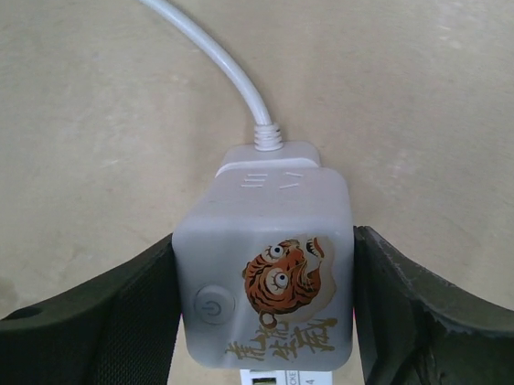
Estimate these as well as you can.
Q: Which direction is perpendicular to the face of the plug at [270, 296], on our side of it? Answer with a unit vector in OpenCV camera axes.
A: (-0.12, 0.21, -0.97)
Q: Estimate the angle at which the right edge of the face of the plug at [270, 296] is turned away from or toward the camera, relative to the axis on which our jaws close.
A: toward by 2 degrees
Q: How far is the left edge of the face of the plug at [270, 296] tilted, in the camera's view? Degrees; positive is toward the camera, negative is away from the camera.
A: -6
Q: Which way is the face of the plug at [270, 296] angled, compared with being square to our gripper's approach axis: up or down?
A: up
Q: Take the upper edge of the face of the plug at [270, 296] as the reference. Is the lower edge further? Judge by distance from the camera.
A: yes
